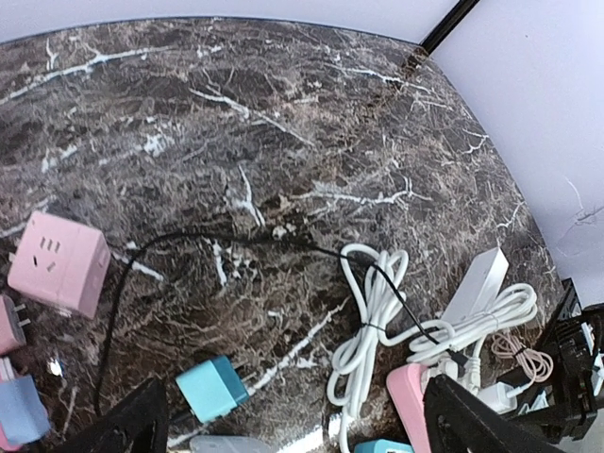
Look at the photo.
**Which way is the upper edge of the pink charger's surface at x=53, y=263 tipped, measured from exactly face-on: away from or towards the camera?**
Away from the camera

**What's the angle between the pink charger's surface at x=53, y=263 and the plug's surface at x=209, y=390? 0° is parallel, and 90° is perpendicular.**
3°

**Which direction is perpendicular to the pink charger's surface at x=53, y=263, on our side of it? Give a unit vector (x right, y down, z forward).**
[0.41, -0.39, -0.82]

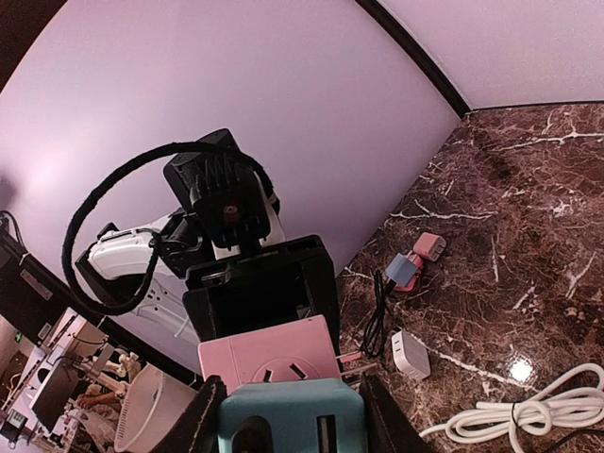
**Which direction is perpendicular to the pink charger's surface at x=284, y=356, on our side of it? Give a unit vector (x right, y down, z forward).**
[0.03, -0.44, -0.90]

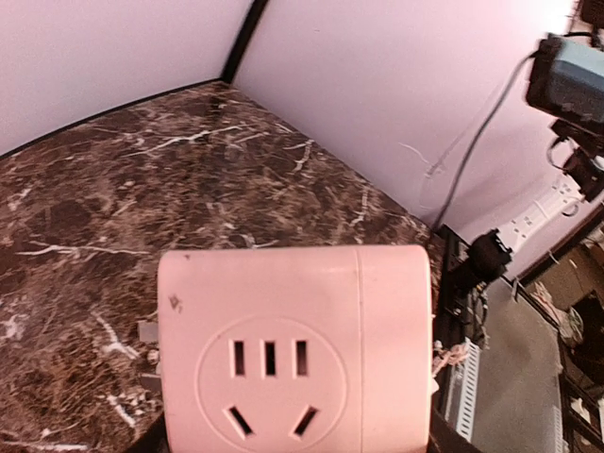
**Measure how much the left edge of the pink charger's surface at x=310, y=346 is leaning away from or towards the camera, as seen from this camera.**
4° towards the camera

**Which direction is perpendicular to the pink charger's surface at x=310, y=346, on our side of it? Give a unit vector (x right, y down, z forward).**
[0.04, -0.18, -0.98]

